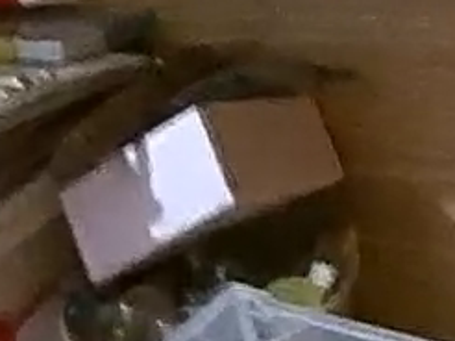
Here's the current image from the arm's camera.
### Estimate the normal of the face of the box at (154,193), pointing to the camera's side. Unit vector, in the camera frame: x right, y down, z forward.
(-0.56, 0.15, -0.81)

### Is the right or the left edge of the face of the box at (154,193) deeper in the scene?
Left

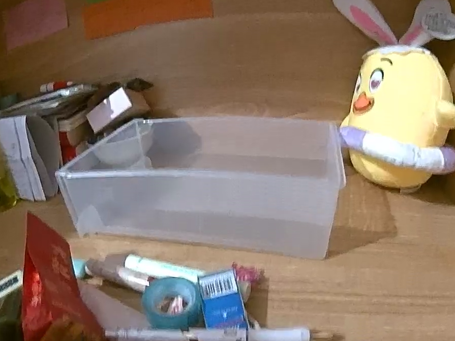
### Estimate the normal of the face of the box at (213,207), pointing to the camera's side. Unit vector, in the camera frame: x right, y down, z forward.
(-0.24, 0.48, -0.85)

